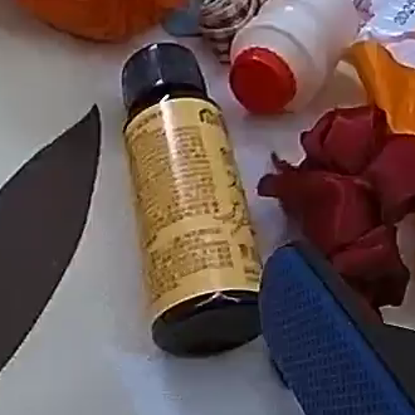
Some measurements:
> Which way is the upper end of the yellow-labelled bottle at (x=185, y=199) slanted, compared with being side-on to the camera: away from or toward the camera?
away from the camera
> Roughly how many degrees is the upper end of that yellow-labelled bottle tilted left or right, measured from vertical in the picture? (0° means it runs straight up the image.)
11° left
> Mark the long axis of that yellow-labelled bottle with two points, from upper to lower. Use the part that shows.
(x=151, y=44) and (x=213, y=354)
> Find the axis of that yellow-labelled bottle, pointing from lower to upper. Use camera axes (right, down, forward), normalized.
[-0.19, -0.81, 0.55]
